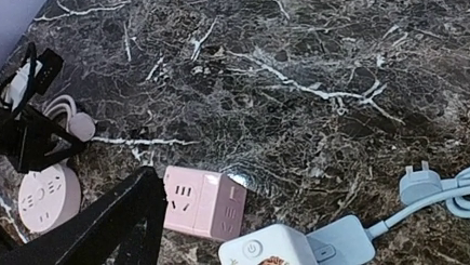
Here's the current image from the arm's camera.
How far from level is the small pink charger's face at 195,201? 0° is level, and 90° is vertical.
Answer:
0 degrees
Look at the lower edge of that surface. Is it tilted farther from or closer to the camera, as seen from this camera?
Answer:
closer to the camera
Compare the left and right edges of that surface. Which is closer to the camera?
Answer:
the right edge
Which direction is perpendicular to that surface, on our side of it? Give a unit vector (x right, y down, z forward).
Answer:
(-0.40, -0.38, -0.83)
